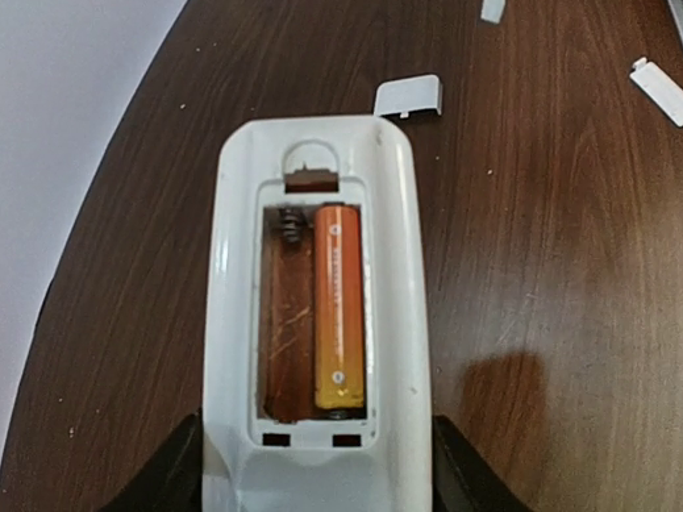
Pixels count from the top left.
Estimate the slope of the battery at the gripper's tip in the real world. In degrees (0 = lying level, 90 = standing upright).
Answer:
6 degrees
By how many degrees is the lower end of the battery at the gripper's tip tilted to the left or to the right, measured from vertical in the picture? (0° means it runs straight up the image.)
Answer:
2 degrees to the right
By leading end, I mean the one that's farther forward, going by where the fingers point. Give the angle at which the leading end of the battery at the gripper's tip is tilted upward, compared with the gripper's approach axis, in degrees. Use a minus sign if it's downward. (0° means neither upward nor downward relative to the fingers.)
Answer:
42
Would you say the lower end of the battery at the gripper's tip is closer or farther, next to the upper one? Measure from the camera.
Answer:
closer
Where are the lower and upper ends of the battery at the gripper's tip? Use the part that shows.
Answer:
(x=342, y=409) and (x=333, y=205)
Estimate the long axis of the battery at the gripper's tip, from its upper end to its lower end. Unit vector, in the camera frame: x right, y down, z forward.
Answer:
x=0.05, y=0.95, z=-0.29
